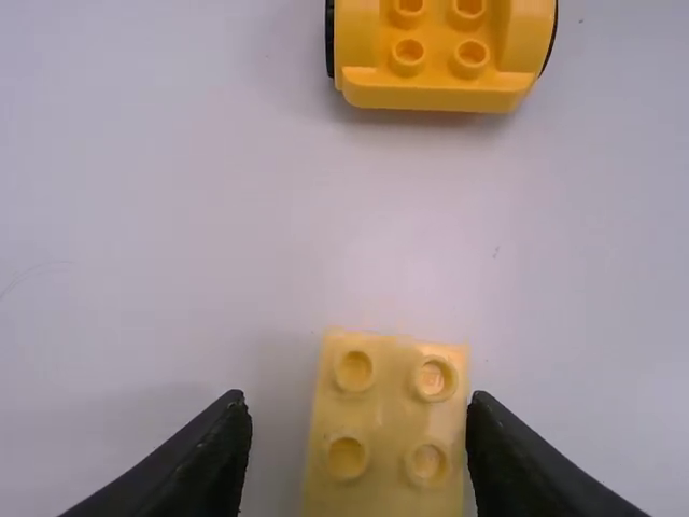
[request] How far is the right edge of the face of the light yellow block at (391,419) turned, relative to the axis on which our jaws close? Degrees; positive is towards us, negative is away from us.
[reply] -1
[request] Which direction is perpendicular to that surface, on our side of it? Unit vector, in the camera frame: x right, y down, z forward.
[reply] [-0.01, -0.30, -0.95]
